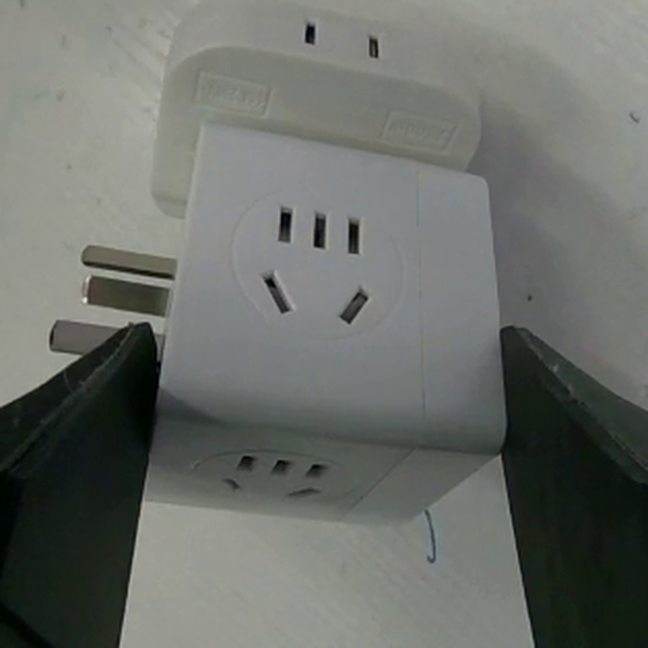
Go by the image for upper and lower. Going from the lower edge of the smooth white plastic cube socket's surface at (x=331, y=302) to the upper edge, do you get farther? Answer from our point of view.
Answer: Yes.
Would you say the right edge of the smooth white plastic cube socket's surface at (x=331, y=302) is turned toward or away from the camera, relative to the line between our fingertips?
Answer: Away.
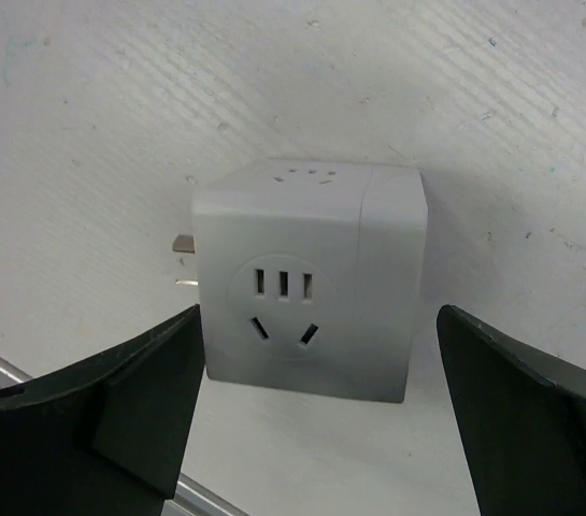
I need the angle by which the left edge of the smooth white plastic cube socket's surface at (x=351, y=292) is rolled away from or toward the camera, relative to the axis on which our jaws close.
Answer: Away by 9 deg.
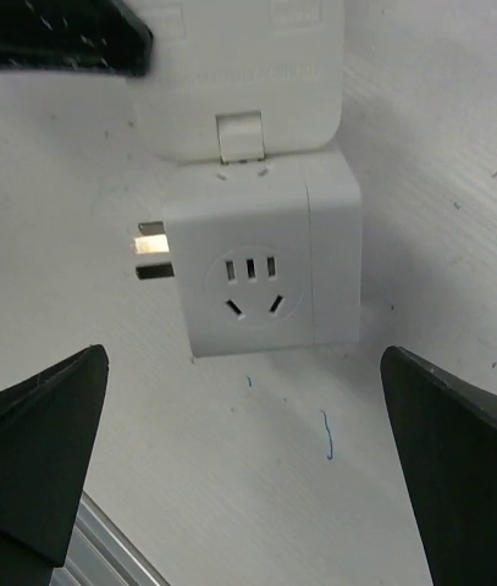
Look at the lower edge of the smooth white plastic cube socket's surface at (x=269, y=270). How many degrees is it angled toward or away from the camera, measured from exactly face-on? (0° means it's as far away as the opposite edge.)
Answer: Away by 28 deg.
